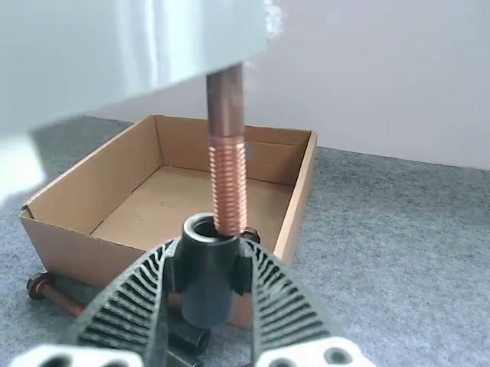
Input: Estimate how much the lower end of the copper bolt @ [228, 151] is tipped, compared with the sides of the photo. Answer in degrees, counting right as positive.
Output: 3
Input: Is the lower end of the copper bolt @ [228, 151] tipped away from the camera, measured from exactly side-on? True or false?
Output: true
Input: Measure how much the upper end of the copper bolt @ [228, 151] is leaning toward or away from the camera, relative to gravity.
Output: away by 3 degrees
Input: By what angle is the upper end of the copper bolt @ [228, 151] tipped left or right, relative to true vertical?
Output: 0 degrees
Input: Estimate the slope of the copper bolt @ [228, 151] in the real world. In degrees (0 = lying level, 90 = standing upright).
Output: 87 degrees
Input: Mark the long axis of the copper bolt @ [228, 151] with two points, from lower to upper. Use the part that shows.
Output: [231, 235] and [224, 65]
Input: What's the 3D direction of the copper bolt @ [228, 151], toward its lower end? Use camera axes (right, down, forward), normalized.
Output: [0.02, 0.86, 0.52]
